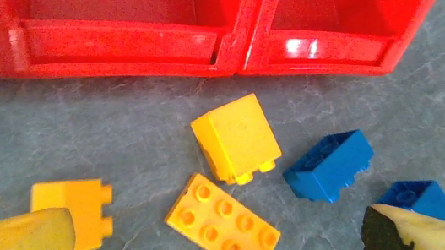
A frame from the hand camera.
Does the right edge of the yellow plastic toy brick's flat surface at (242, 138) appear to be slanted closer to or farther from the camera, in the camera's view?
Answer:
Farther
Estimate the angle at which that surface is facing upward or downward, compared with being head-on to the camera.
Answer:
Up by 9°
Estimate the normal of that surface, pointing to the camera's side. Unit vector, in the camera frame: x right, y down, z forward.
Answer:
(0.36, -0.17, -0.92)
